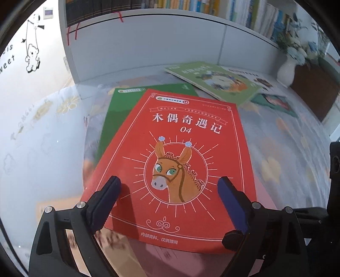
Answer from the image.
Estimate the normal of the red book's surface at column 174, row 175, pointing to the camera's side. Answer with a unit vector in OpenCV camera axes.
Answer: x=0.01, y=-0.63, z=-0.77
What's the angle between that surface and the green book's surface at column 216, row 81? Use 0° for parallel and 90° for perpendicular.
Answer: 1°
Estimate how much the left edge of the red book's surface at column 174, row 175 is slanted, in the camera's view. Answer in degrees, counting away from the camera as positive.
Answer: -3
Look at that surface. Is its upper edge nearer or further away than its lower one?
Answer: further away
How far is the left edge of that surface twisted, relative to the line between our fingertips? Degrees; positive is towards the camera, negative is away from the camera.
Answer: -1
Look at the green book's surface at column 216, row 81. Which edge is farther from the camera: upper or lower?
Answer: upper
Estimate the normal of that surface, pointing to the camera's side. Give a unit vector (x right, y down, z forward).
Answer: x=0.00, y=-0.63, z=-0.78
